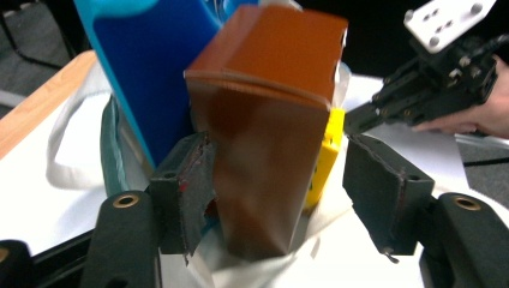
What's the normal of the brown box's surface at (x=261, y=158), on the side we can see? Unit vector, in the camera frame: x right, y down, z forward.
[-0.24, 0.68, -0.69]

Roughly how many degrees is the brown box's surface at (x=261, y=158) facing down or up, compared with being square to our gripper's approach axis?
27 degrees down.

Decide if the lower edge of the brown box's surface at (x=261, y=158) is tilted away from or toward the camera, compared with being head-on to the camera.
Away.

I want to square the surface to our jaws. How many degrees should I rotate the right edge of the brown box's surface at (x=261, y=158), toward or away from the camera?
Turn it 14 degrees away from the camera.

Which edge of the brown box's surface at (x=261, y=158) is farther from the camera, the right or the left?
Left.

